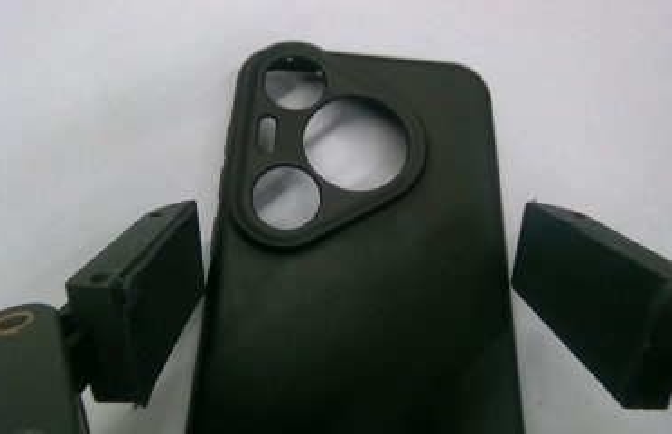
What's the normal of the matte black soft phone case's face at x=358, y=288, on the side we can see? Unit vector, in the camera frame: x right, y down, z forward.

[0.09, -0.26, -0.96]

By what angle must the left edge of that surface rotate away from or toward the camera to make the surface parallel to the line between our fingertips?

Turn it away from the camera by 2 deg

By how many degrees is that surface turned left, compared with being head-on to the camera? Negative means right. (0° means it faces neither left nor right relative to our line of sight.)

-8

